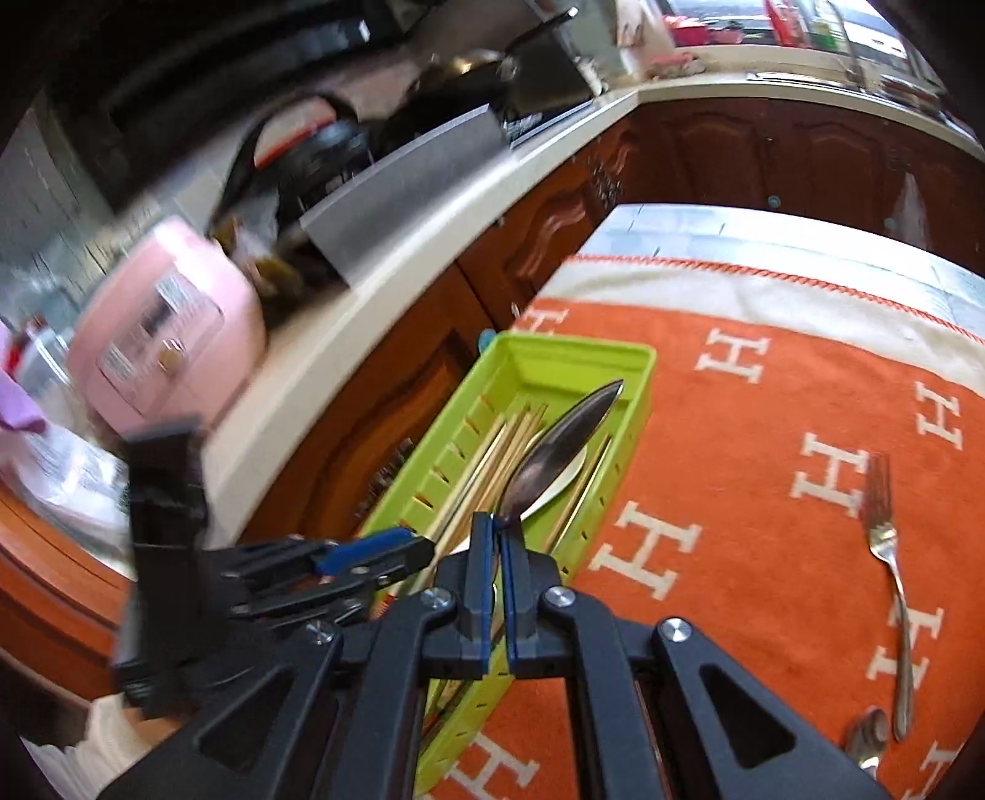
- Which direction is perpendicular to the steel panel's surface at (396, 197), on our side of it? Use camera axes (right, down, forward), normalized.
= (0.76, 0.18, -0.62)
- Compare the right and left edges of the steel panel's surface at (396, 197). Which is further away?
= The right edge.
